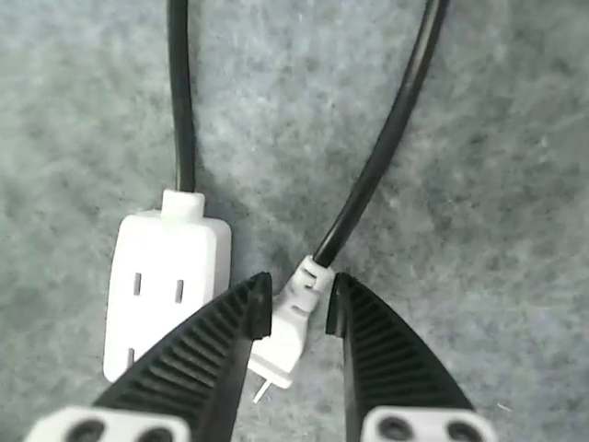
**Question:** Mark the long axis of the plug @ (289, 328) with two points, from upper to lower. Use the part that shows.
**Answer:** (317, 259) and (258, 404)

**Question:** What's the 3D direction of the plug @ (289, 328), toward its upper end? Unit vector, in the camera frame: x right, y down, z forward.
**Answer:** [0.36, -0.91, -0.19]

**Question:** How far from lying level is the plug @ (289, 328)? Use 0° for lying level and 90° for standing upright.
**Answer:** 7°

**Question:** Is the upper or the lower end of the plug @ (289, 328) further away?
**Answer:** Lower

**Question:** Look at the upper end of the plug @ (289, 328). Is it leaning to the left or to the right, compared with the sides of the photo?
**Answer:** Right

